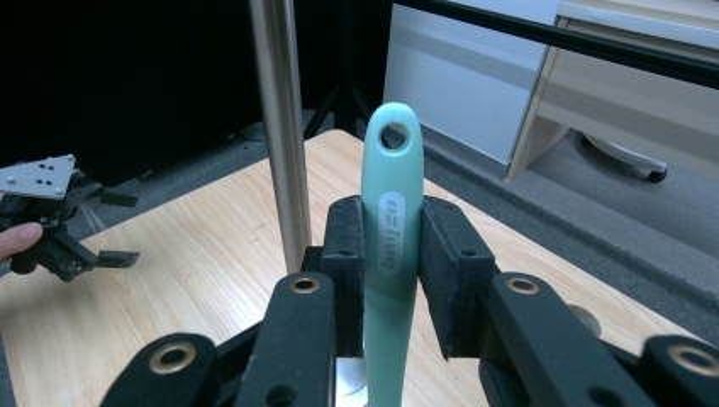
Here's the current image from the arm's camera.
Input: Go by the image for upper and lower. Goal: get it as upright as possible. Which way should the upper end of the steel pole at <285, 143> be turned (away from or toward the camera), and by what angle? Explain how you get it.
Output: Ends: upper <269, 0>; lower <299, 271>
Axis, lower to upper (right, down, forward): (0.04, -0.72, -0.69)
Up: (0.02, -0.75, -0.67)
Result: turn it 2 degrees away from the camera
